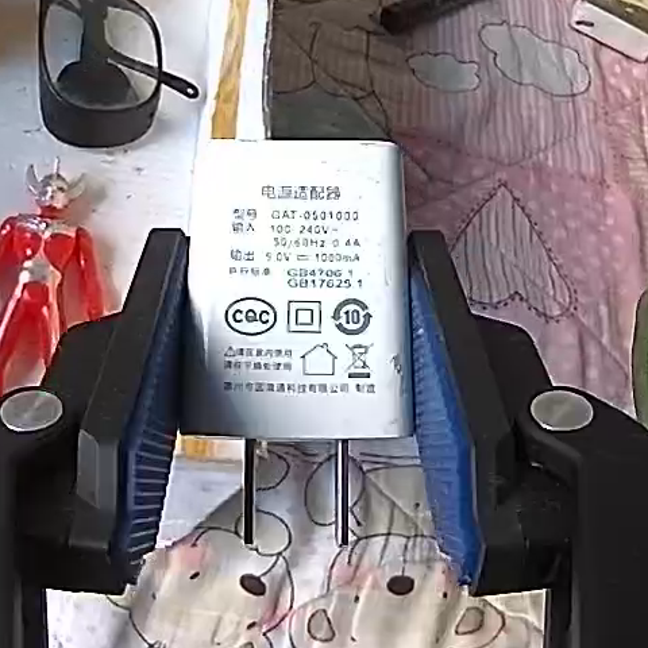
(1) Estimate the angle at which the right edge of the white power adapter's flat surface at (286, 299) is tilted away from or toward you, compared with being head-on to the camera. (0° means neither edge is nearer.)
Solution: 0 degrees.
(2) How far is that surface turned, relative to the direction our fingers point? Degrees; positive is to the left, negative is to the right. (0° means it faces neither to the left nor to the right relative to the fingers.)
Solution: 1
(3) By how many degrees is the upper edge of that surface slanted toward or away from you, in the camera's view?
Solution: Away by 7 degrees.
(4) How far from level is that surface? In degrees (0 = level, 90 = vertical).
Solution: 23 degrees.
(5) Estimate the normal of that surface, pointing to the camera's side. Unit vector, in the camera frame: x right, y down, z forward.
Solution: x=0.04, y=-0.10, z=-0.99
